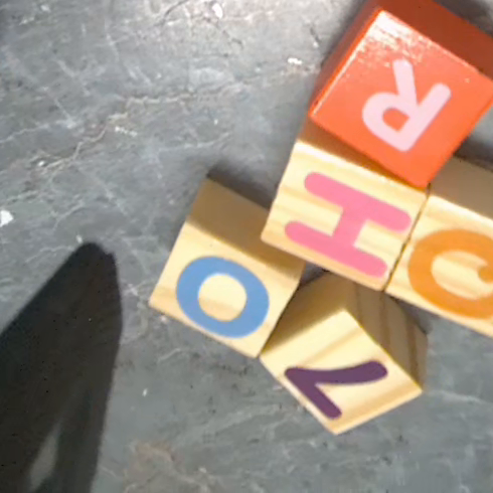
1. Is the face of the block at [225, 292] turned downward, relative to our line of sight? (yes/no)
yes
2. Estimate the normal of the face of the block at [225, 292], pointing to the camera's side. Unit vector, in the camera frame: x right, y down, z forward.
(-0.27, 0.71, -0.65)
